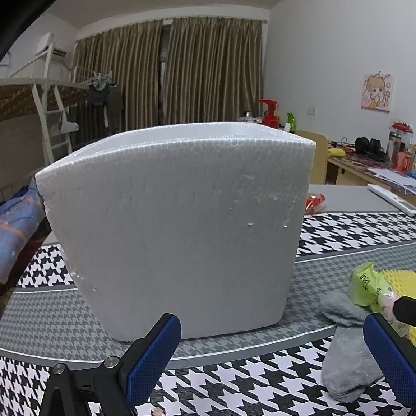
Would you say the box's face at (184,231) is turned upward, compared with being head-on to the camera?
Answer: Nope.
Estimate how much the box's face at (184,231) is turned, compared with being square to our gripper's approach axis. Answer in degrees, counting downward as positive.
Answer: 21
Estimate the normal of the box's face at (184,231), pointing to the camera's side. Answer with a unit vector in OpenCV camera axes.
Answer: (0.05, 0.42, -0.91)
